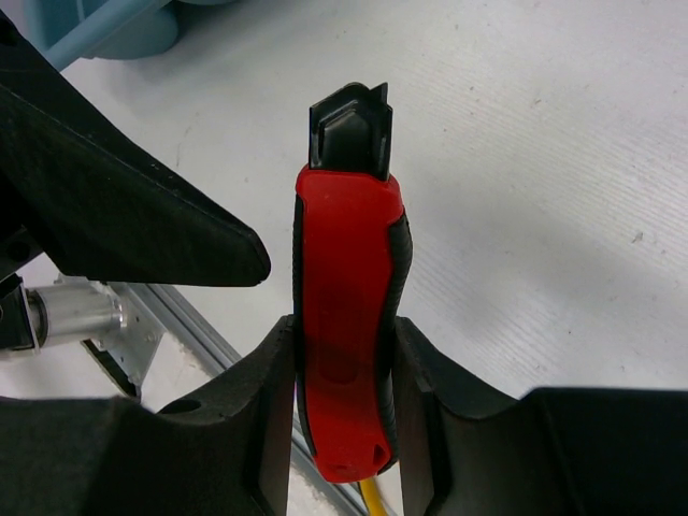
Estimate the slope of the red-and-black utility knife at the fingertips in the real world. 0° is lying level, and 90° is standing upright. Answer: 19°.
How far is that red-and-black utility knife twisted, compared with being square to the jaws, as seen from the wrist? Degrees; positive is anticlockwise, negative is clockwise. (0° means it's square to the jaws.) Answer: 1
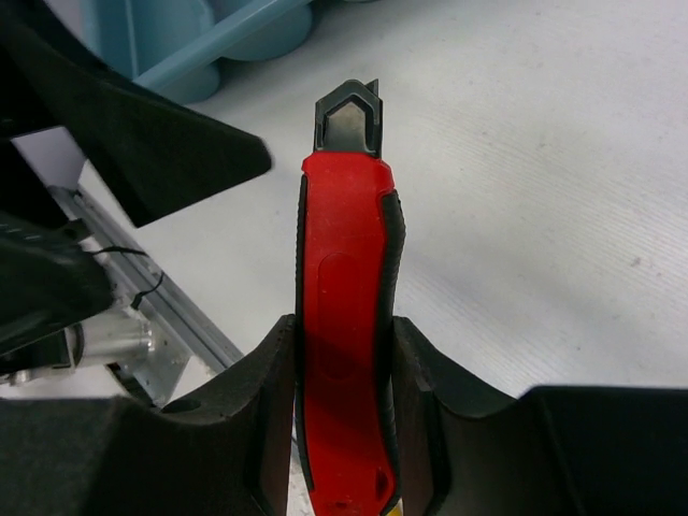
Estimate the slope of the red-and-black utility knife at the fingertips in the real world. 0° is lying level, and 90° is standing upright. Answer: 8°.
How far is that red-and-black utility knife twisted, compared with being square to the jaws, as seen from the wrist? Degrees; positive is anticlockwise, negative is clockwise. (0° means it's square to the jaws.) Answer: -2
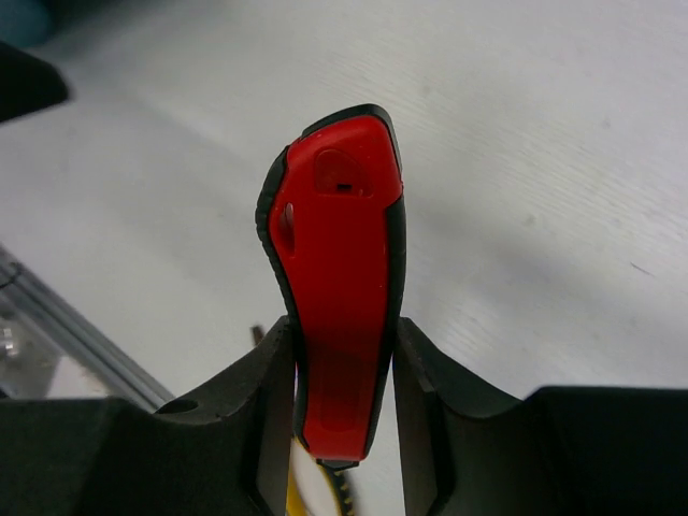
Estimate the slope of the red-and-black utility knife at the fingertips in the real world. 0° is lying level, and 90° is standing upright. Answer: 25°.
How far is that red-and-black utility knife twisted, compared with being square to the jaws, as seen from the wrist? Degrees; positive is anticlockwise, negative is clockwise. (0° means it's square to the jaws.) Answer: 0
